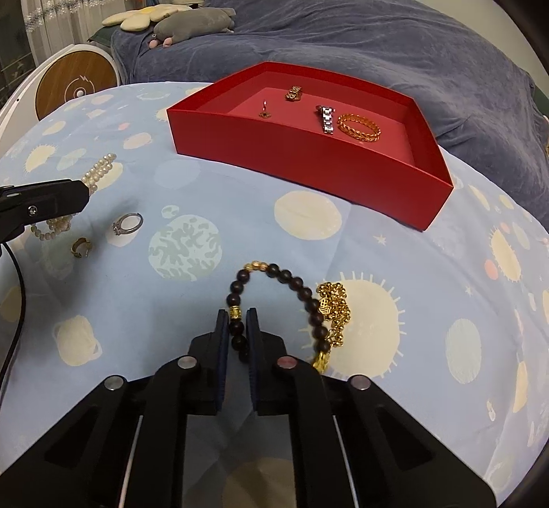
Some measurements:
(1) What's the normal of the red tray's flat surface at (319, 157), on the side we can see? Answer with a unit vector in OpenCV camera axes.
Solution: (-0.37, 0.76, -0.53)
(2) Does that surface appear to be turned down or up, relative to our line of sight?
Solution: Down
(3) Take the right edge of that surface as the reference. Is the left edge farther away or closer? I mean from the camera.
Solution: Farther away
